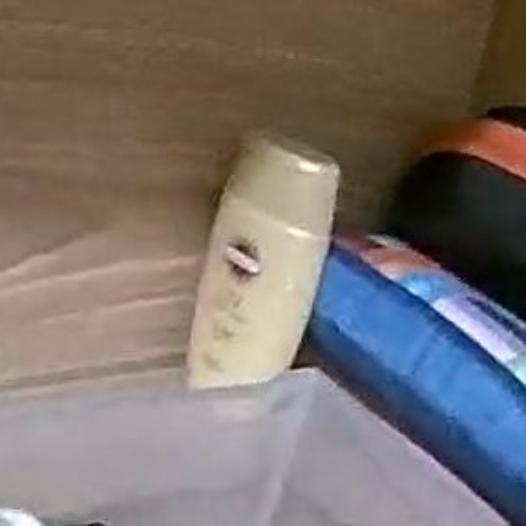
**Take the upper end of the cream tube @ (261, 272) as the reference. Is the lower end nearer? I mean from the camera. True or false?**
false

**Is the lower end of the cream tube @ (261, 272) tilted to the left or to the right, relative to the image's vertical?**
left

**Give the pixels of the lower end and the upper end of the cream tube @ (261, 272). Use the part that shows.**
(229, 398) and (290, 145)

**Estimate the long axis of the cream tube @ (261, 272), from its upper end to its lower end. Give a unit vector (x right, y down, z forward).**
(-0.25, 0.92, 0.30)

